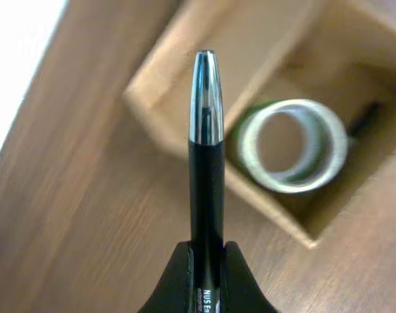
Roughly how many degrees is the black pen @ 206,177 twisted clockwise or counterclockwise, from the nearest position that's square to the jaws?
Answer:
0°
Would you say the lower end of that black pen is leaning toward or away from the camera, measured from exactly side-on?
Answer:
Away
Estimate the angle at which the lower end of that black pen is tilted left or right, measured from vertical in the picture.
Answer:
0°
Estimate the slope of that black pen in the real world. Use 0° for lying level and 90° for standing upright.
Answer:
14°
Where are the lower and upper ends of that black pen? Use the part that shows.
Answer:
207,312 and 206,50
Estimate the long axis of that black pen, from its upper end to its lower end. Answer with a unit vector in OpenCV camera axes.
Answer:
[0.01, 0.95, 0.30]
